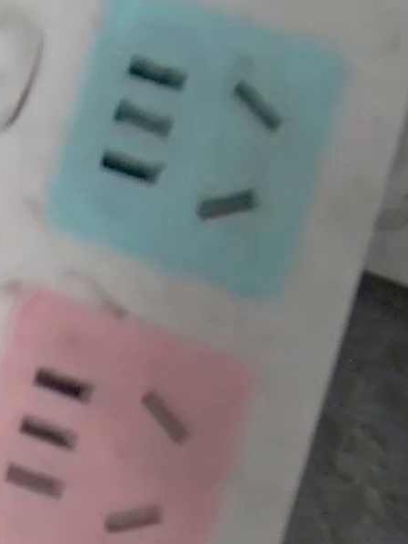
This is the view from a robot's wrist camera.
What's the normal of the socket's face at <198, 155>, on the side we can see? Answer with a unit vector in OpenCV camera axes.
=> x=0.49, y=-0.36, z=-0.79
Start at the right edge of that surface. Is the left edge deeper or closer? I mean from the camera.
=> Closer
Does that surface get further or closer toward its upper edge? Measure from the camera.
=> Further
